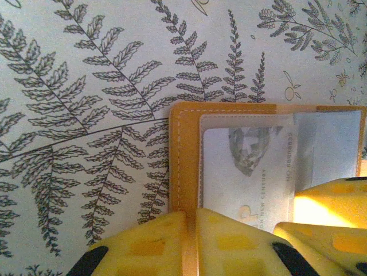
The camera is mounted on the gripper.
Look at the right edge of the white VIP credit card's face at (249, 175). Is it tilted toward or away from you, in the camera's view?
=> Away
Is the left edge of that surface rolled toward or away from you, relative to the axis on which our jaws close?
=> Toward
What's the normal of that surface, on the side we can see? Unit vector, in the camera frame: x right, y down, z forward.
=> [0.47, 0.05, -0.88]
